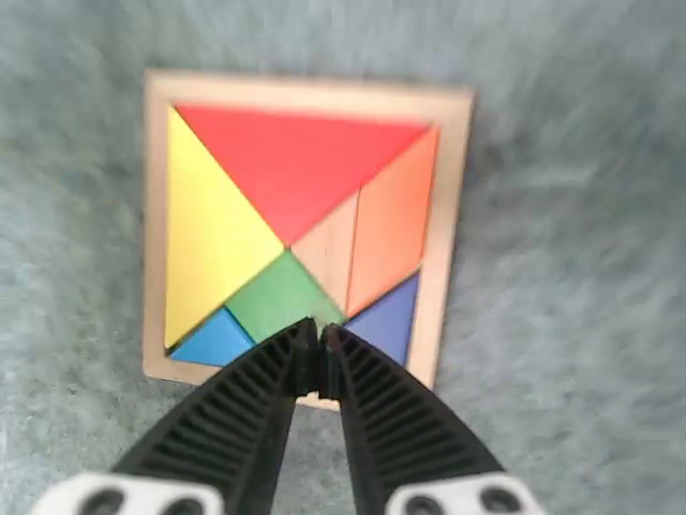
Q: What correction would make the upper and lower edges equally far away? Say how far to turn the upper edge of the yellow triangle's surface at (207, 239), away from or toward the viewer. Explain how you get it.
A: Normal (right, down, forward): x=-0.23, y=0.18, z=-0.96
Result: turn it away from the viewer by 10 degrees
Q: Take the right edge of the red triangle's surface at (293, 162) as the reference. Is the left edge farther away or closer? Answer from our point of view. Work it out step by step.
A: Normal (right, down, forward): x=-0.23, y=0.17, z=-0.96
Result: farther away
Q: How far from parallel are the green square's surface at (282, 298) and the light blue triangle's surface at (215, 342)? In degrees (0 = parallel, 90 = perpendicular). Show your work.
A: Normal (right, down, forward): x=-0.23, y=0.18, z=-0.95
Other normal: x=-0.21, y=0.20, z=-0.96
Result: 2 degrees
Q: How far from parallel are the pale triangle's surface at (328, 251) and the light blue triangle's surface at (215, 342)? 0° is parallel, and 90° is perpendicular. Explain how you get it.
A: Normal (right, down, forward): x=-0.22, y=0.18, z=-0.96
Other normal: x=-0.21, y=0.20, z=-0.96
Result: 1 degree
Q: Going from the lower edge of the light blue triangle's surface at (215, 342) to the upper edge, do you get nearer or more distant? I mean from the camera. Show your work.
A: Normal (right, down, forward): x=-0.21, y=0.20, z=-0.96
Result: nearer
